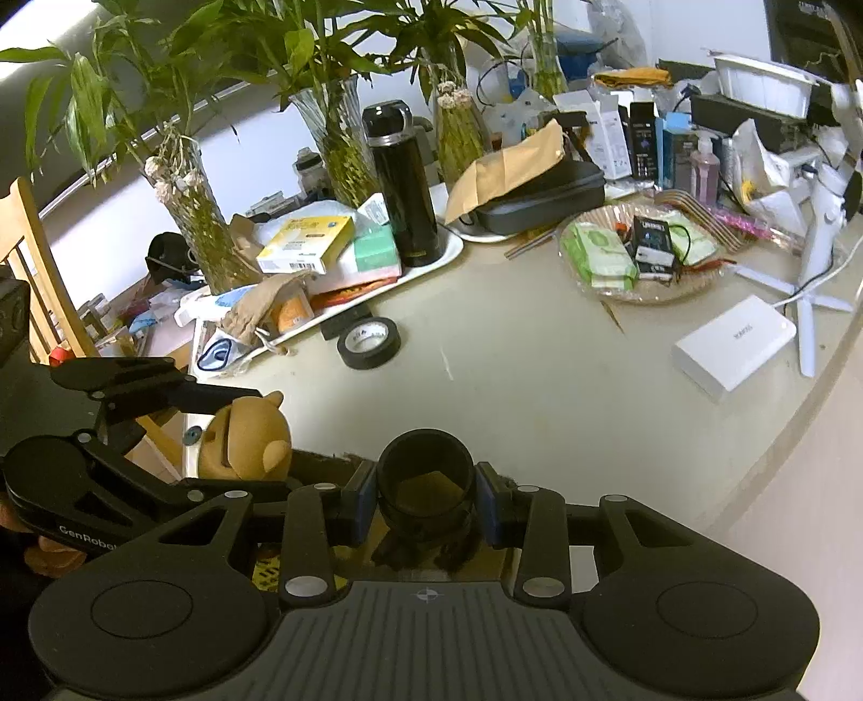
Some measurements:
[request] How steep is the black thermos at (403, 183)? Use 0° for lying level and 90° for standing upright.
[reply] 88 deg
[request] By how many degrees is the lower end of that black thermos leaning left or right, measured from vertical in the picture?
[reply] 15 deg right
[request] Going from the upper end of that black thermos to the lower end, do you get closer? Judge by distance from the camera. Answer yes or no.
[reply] no
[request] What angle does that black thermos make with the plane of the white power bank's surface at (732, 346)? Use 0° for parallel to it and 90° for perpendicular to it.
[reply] 88 deg
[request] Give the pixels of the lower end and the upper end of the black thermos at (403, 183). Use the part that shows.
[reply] (425, 265) and (381, 102)
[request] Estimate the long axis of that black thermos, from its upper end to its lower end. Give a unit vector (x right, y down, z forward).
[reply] x=0.21, y=0.73, z=0.65
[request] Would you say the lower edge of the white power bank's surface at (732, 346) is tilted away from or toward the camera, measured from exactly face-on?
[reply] toward the camera
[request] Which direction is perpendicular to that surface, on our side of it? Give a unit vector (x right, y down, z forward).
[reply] x=-0.23, y=-0.72, z=-0.66
